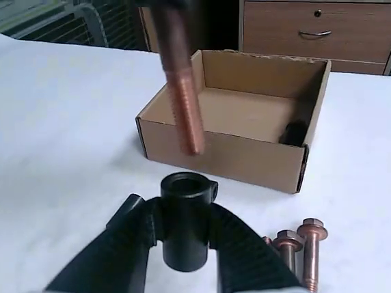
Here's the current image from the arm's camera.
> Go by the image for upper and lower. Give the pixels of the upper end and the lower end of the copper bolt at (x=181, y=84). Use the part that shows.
(x=165, y=3) and (x=195, y=155)
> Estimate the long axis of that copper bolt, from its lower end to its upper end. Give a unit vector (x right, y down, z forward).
x=-0.18, y=-0.93, z=-0.31
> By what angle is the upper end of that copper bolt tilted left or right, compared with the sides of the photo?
left by 11 degrees
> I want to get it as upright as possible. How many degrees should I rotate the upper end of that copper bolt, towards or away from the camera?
turn it towards the camera by 21 degrees
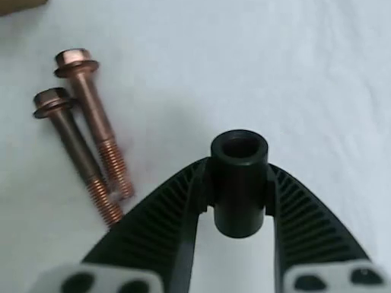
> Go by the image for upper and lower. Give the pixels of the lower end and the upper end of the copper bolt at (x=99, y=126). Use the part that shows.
(x=127, y=198) and (x=68, y=50)
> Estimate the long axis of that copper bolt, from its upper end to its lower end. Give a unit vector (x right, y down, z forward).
x=0.36, y=0.93, z=0.06
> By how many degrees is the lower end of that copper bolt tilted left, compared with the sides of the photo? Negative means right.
-22
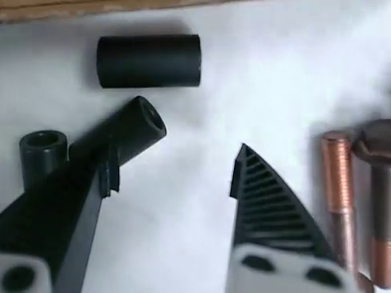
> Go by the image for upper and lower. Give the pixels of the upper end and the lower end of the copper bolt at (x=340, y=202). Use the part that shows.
(x=332, y=131) and (x=349, y=279)
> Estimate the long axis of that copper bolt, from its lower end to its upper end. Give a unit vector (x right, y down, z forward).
x=-0.18, y=-0.91, z=-0.36
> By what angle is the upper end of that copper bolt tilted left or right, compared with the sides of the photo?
left by 6 degrees
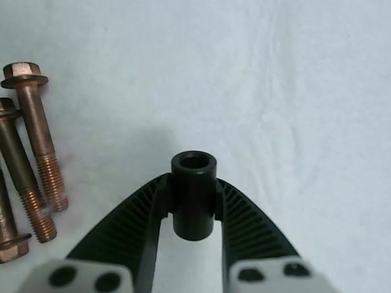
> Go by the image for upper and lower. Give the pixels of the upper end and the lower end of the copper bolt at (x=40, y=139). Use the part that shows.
(x=20, y=62) and (x=60, y=211)
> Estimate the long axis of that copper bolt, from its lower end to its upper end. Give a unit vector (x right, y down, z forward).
x=-0.20, y=-0.97, z=-0.11
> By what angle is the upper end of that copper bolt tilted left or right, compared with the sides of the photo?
left by 15 degrees
